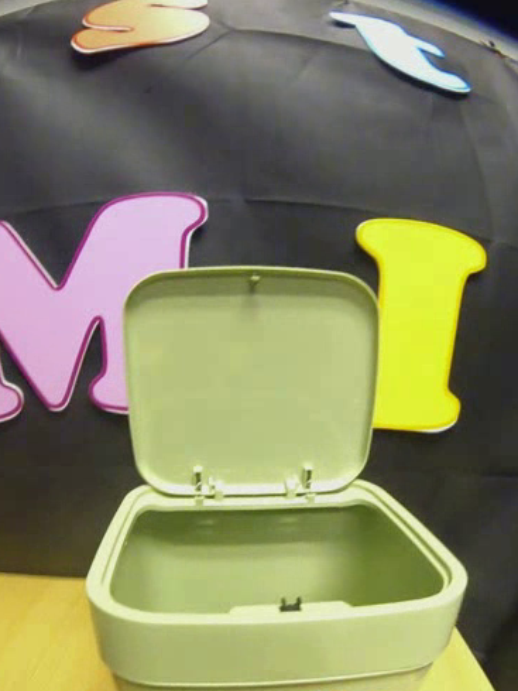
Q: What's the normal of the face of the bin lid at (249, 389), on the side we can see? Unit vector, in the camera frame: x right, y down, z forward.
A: (0.11, 0.01, -0.99)
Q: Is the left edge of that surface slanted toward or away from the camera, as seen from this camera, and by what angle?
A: 5° toward the camera.
